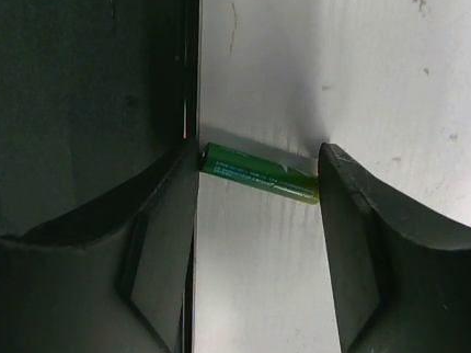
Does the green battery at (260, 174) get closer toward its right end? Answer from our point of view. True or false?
False
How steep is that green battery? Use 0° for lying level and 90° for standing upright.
0 deg
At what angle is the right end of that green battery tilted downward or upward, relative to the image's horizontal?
17 deg down
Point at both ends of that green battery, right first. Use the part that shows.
(320, 192) and (201, 156)
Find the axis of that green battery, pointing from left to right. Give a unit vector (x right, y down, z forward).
x=0.93, y=0.28, z=0.22
